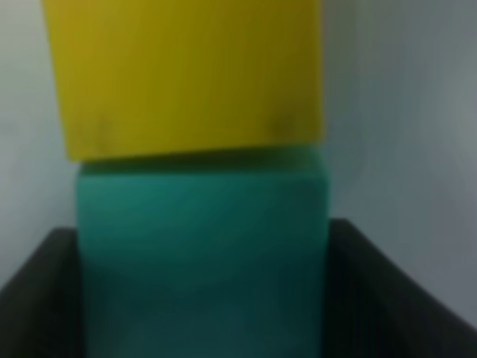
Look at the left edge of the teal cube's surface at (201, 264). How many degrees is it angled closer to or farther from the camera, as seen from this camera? 1° closer.
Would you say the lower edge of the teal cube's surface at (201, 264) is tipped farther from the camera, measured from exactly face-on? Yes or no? Yes.
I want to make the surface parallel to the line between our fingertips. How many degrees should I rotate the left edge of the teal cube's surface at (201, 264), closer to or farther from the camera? Turn it 2° closer to the camera.
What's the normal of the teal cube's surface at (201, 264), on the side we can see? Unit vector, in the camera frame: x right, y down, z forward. x=0.08, y=0.34, z=-0.94
